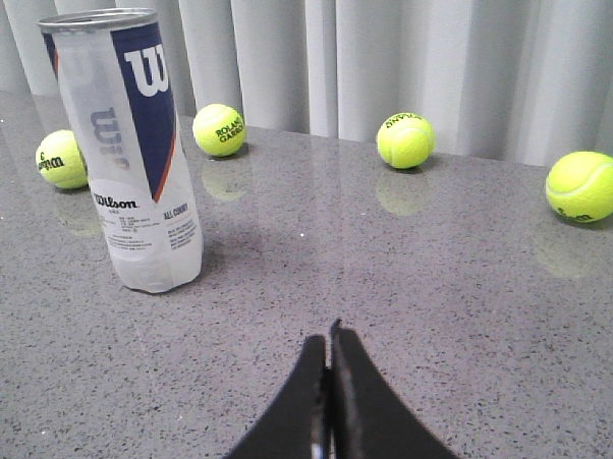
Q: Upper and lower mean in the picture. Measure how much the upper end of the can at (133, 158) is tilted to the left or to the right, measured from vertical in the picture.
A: 14 degrees to the left.
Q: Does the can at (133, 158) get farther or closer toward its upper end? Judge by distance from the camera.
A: Closer.
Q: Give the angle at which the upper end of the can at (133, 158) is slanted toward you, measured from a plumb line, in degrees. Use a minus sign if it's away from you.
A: 7
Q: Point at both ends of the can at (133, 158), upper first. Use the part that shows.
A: (96, 10) and (165, 291)
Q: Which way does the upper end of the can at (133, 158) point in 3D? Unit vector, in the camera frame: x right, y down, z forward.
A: x=-0.01, y=-0.81, z=-0.59
